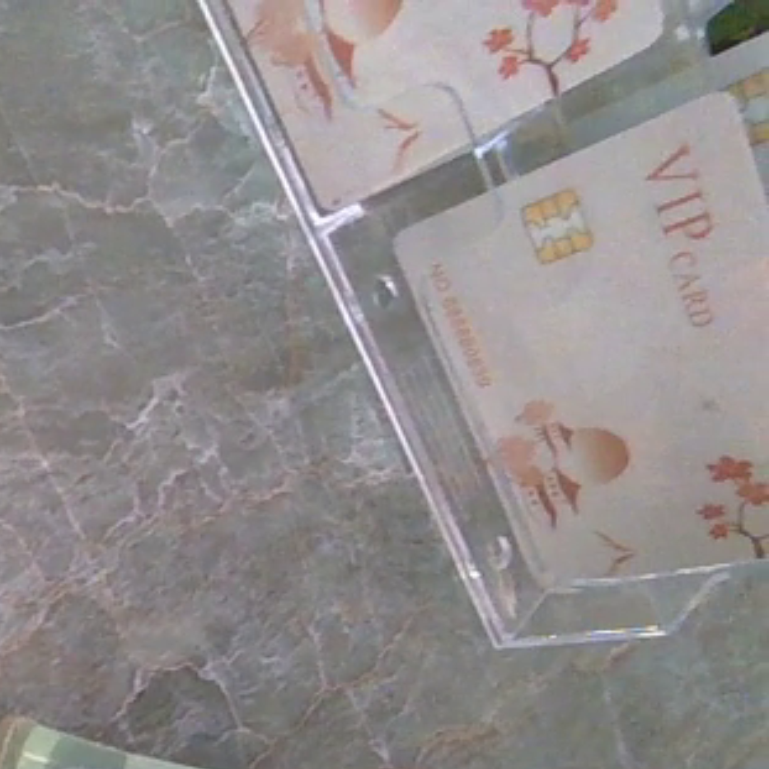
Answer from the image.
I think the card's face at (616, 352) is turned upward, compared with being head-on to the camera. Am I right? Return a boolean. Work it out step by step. Normal (right, down, forward): x=-0.27, y=0.42, z=-0.87
Result: false
